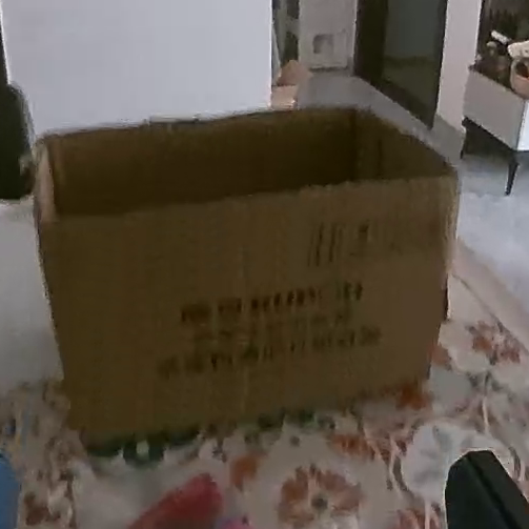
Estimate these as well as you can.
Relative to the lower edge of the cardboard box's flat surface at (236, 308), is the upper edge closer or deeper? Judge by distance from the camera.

Closer

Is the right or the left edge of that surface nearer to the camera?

Left

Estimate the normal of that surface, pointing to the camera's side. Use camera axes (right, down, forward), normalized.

x=0.27, y=0.50, z=-0.82

